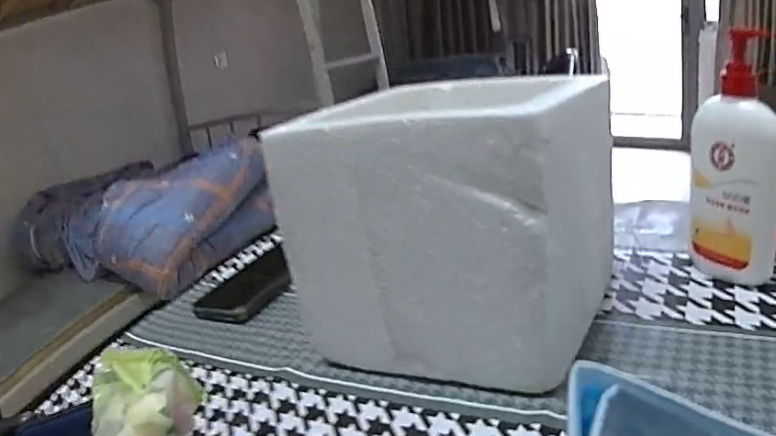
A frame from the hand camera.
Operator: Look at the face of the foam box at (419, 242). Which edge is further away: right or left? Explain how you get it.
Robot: Normal (right, down, forward): x=-0.51, y=0.35, z=-0.79
Result: The left edge
